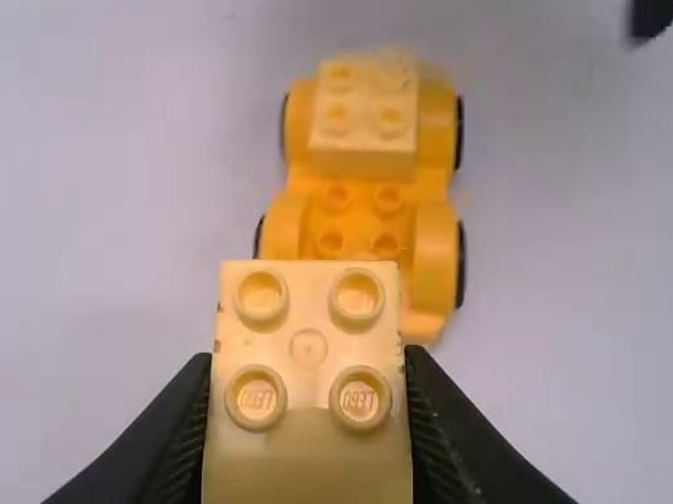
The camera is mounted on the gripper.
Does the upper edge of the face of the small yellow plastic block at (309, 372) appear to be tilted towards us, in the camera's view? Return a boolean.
False

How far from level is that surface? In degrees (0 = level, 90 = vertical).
7°

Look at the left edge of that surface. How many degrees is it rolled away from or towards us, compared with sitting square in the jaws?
1° away from us

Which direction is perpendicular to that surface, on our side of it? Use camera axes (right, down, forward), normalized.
(0.04, -0.37, -0.93)

